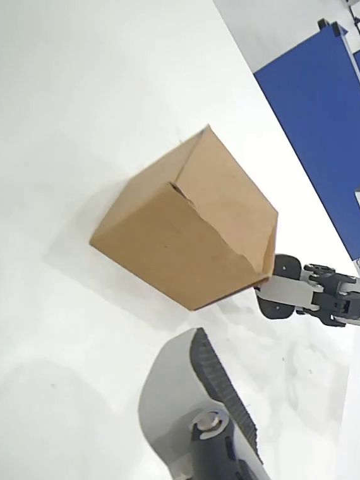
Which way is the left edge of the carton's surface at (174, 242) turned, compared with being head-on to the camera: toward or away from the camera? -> Away
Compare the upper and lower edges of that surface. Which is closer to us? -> Upper
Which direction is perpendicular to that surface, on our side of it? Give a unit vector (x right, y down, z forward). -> (-0.29, 0.63, -0.72)
